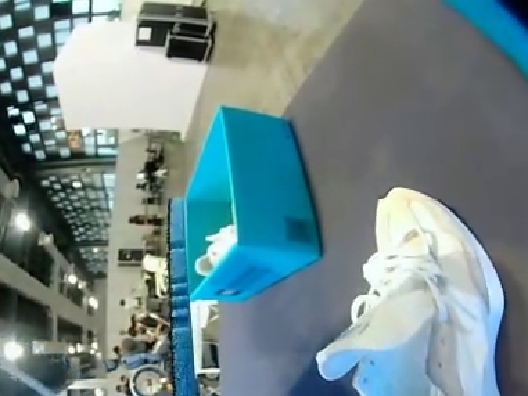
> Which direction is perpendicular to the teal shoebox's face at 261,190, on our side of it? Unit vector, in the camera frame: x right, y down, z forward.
[0.40, -0.51, -0.76]
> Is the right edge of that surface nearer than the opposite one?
no
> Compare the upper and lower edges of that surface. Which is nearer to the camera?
lower
